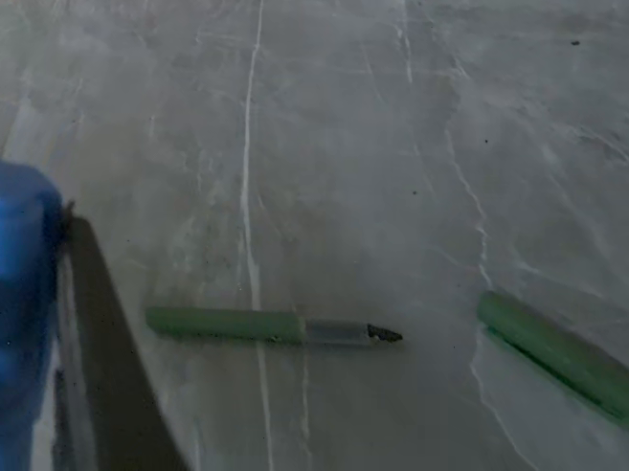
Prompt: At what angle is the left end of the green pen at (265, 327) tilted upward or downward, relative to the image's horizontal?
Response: Upward by 4°.

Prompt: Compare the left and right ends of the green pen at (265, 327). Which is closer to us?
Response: The right end.

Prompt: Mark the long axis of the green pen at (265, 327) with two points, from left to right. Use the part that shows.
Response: (144, 318) and (401, 337)

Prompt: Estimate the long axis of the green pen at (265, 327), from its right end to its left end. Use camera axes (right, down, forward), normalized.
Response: (-0.99, 0.09, 0.14)

